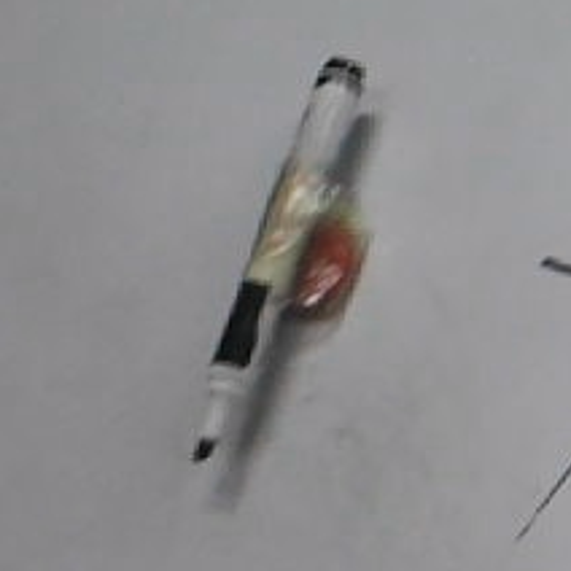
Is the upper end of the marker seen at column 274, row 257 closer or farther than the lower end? Farther.
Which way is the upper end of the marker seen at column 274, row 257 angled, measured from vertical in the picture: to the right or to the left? Right.
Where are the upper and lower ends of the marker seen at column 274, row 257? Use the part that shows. column 347, row 59 and column 197, row 459
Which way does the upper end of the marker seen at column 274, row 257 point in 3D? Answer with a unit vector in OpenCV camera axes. (0.33, -0.93, 0.17)
